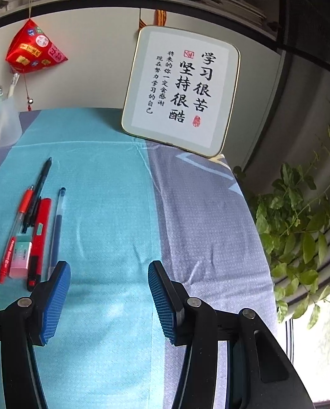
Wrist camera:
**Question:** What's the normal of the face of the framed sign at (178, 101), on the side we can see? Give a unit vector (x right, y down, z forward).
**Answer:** (-0.10, 0.34, -0.93)

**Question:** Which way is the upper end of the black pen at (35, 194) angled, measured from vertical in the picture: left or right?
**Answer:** right

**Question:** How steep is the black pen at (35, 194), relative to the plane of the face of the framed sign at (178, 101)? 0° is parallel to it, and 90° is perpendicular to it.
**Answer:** 57°

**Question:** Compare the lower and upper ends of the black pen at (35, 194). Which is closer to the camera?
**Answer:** lower

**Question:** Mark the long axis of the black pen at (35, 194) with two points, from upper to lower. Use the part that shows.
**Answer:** (50, 157) and (23, 233)

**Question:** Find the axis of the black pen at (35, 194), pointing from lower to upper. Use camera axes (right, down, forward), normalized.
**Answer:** (-0.16, -0.75, 0.64)

